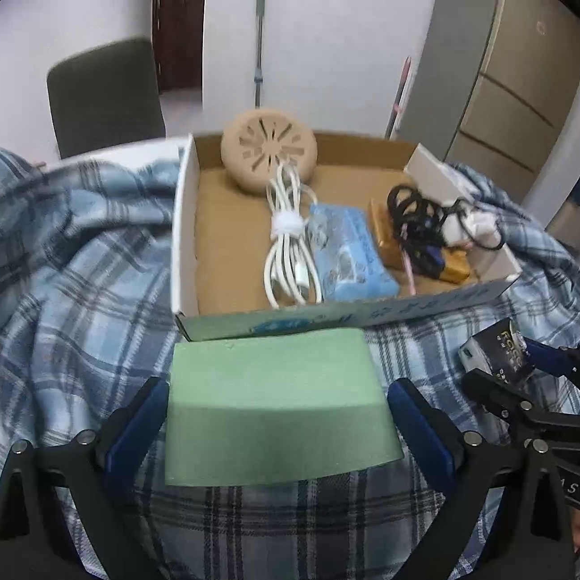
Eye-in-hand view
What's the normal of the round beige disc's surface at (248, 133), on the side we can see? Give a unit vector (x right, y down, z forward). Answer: (0.27, 0.16, -0.95)
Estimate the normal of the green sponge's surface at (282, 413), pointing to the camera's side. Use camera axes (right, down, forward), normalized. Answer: (0.05, -0.68, -0.73)
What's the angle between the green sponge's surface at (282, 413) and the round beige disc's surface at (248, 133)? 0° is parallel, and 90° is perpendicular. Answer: 54°
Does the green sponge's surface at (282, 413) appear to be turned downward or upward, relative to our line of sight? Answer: Upward
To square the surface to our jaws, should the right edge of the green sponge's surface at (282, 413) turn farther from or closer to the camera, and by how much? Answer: Turn it closer to the camera by 1°
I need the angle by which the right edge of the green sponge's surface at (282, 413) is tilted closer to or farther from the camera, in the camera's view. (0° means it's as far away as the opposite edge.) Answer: Farther from the camera by 2°
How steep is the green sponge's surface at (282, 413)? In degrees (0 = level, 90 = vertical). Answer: 9°
